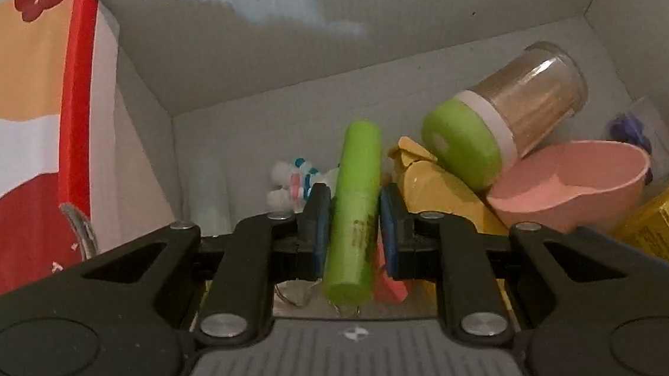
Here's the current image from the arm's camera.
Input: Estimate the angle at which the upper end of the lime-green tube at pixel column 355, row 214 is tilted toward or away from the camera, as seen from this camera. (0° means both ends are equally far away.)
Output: away from the camera by 34°
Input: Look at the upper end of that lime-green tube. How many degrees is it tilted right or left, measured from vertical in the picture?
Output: right by 5°
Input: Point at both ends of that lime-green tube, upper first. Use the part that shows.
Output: column 364, row 119 and column 346, row 307
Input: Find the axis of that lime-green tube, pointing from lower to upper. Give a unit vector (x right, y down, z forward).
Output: x=0.11, y=-0.81, z=0.58
